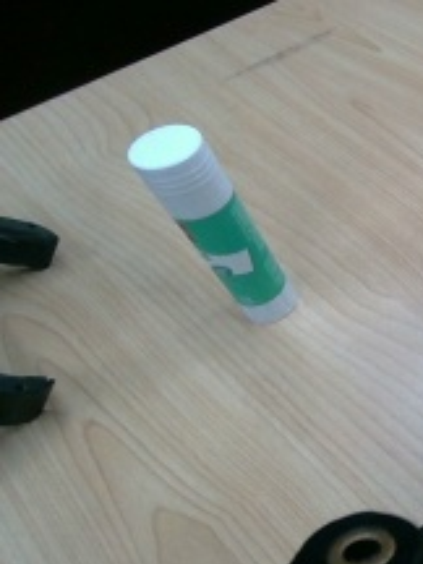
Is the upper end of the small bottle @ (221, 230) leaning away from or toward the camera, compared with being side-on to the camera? Toward
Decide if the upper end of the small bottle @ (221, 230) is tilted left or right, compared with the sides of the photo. Left
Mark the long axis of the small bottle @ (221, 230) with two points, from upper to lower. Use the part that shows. (153, 130) and (281, 318)
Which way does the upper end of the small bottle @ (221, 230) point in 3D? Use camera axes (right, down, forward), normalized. (-0.42, -0.62, -0.66)
